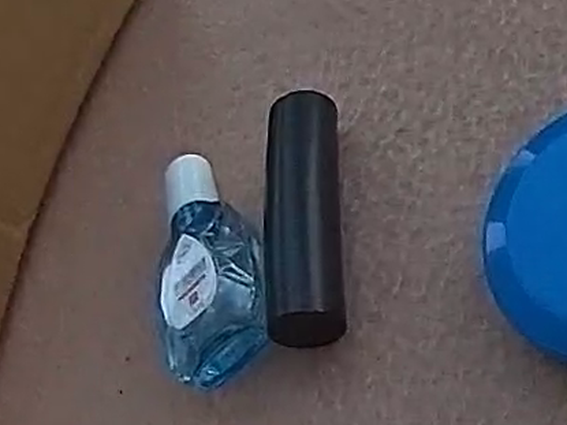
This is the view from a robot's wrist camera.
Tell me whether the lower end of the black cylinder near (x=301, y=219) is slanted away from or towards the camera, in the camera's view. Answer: towards
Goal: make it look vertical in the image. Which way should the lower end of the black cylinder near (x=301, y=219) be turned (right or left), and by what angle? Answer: turn it 1° left
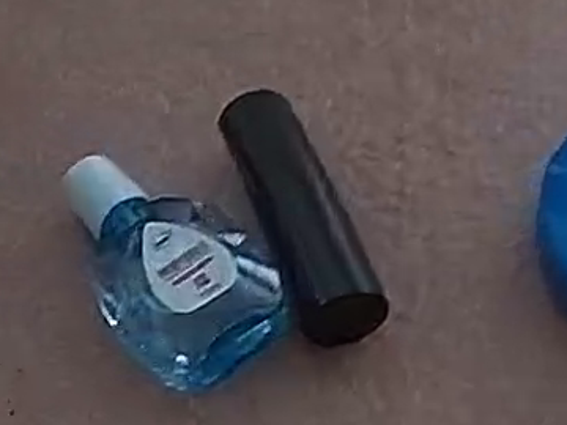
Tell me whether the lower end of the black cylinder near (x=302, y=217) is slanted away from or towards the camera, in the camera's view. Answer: towards
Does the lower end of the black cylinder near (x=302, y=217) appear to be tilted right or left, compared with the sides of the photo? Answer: right
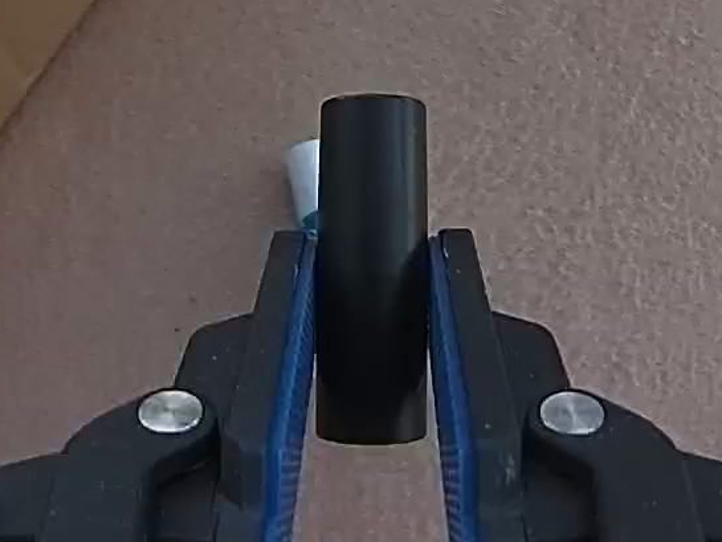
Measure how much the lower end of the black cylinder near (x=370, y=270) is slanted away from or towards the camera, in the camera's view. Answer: 3° away
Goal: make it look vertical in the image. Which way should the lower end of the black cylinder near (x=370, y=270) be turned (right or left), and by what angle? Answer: turn it 1° right
